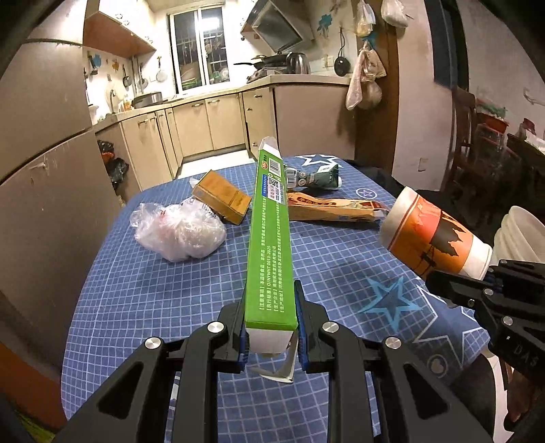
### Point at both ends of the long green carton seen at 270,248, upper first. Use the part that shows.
272,140 and 269,355

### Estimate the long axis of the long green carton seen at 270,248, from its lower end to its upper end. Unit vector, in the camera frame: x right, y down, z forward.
[0.00, -0.72, 0.69]

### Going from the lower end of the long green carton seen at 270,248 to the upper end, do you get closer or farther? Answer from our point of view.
Farther.

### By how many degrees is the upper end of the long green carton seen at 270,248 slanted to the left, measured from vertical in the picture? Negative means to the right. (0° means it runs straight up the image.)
-1

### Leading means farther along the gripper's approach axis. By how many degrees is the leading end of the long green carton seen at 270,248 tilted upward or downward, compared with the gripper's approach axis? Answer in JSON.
{"direction": "up", "degrees": 33}

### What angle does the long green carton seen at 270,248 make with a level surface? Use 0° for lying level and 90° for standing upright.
10 degrees.

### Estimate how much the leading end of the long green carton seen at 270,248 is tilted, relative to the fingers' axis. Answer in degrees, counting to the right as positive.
1

